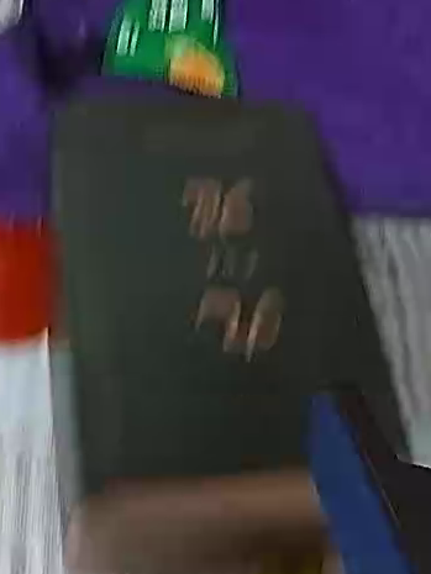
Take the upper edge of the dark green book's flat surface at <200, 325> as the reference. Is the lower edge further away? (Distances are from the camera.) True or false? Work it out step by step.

Normal (right, down, forward): x=0.23, y=-0.49, z=-0.84
Result: False

